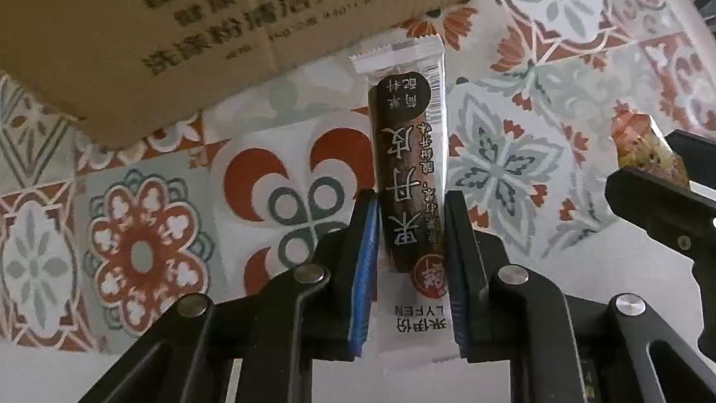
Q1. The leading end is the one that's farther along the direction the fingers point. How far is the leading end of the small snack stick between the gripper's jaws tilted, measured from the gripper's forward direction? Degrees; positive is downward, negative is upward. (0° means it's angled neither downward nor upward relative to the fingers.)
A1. -56

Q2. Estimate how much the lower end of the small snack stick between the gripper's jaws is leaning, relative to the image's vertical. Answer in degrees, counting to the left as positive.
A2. -2

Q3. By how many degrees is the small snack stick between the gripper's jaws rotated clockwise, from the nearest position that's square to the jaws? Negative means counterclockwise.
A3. -2

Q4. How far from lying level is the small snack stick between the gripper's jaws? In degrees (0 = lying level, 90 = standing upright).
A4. 6 degrees

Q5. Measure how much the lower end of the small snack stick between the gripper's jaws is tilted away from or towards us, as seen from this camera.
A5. 5 degrees towards

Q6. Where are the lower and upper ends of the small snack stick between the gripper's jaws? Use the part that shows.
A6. (416, 362) and (405, 37)

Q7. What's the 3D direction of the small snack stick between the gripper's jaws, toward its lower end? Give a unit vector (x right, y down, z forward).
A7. x=0.00, y=1.00, z=-0.08

